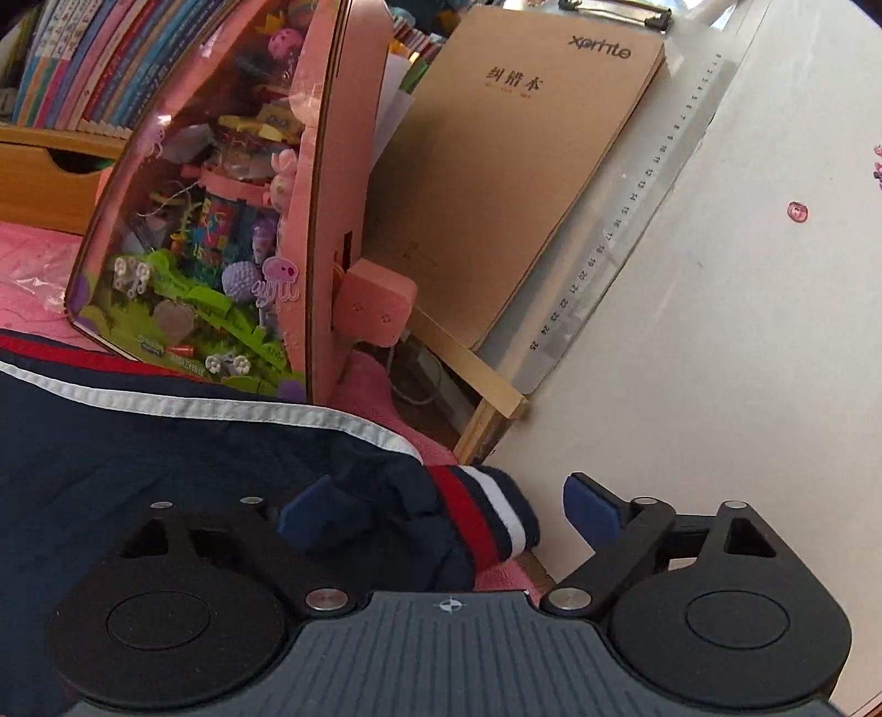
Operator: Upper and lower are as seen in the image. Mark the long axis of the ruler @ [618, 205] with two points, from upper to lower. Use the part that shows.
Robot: [721, 34] and [503, 379]
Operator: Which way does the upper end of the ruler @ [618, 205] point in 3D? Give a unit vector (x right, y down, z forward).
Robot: (0.51, -0.81, -0.28)
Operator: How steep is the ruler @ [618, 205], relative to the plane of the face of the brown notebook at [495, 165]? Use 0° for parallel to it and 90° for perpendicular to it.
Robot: 0°
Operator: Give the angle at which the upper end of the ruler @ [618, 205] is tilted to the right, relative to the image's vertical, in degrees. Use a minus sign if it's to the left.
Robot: 32
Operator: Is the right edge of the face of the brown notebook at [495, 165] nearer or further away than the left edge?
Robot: nearer
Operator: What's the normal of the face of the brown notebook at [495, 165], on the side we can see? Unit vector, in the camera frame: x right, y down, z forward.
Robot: (-0.54, -0.06, -0.84)
